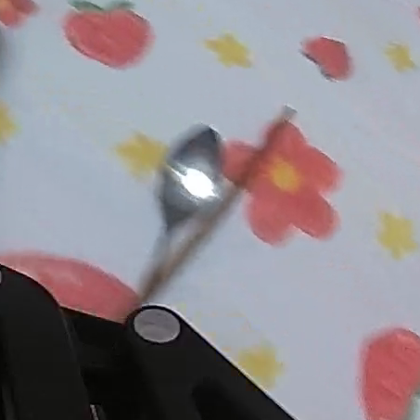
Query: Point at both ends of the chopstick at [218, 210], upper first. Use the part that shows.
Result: [292, 108] and [134, 304]
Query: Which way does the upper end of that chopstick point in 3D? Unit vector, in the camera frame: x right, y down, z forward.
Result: [0.53, -0.61, 0.59]
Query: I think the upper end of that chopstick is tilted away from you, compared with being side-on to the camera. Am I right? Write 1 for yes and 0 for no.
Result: 1
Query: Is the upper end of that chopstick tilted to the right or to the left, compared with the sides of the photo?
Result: Right.
